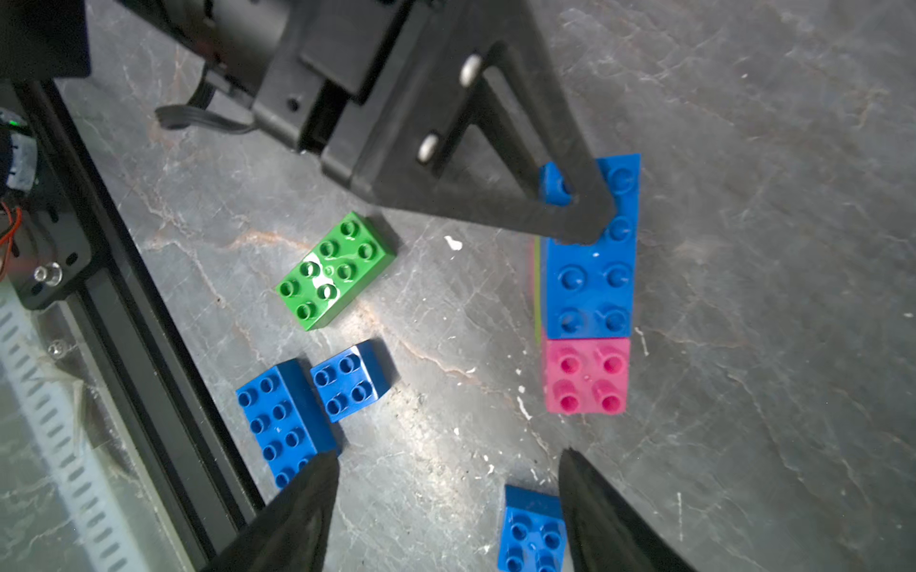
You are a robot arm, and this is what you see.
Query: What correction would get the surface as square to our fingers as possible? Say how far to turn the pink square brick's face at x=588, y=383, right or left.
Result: Turn it 8 degrees right
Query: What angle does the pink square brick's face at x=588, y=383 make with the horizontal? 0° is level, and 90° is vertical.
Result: 13 degrees
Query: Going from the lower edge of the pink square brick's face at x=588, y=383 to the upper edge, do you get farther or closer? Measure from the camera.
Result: Closer
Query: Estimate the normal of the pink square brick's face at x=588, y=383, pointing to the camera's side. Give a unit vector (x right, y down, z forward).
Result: x=-0.12, y=0.20, z=-0.97
